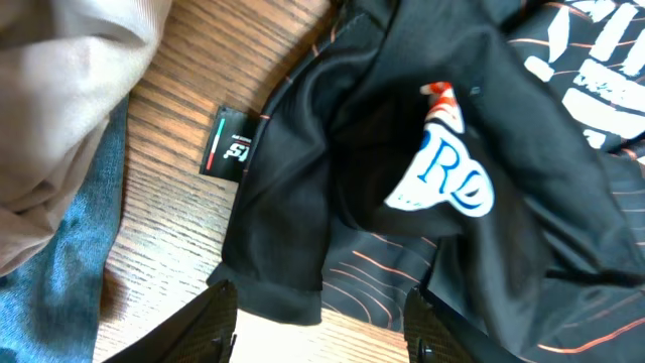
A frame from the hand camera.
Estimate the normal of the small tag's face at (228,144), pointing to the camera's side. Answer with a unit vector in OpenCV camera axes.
x=0.14, y=0.28, z=-0.95
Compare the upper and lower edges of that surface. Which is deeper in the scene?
Lower.
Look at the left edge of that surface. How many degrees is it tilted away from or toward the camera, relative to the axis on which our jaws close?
Toward by 8°.
